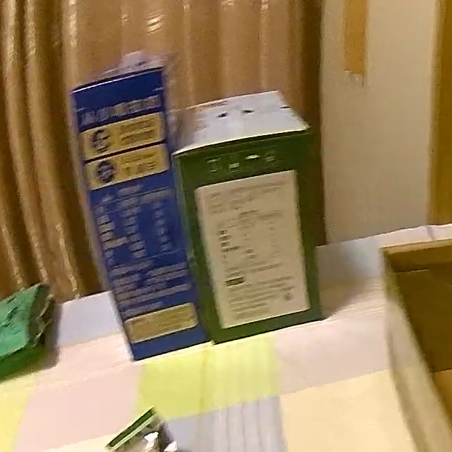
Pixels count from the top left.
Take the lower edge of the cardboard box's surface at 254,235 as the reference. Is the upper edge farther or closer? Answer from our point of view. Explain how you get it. Normal (right, down, forward): [0.02, 0.36, -0.93]
Result: closer
